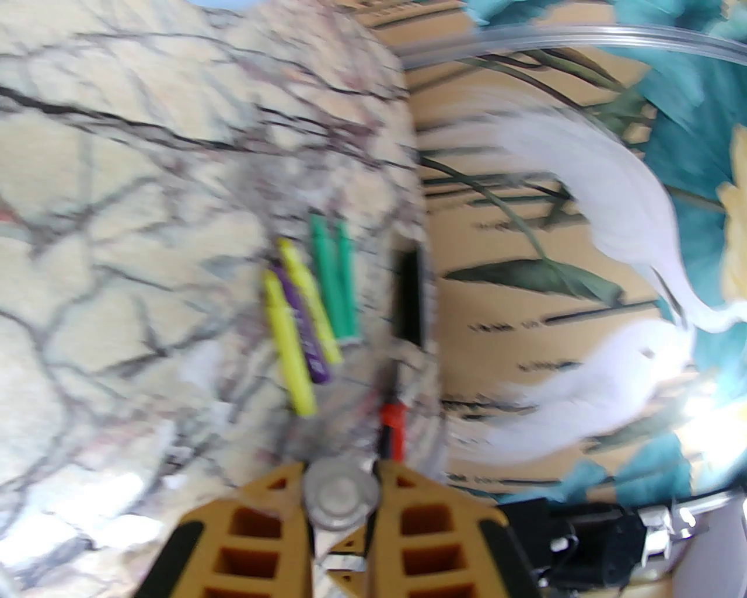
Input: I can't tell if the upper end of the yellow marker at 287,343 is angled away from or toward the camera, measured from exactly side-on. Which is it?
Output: toward
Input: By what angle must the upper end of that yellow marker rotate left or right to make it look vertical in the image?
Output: turn it 15 deg right
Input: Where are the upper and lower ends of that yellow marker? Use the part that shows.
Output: 268,270 and 308,416
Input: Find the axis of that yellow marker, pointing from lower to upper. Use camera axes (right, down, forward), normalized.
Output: (-0.18, -0.94, -0.31)
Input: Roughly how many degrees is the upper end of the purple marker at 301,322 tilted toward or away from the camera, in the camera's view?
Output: 26 deg toward
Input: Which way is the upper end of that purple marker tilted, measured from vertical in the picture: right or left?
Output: left
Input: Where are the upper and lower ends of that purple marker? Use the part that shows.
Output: 279,260 and 325,383
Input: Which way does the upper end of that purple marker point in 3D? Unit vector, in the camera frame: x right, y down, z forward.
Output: (-0.25, -0.87, -0.42)
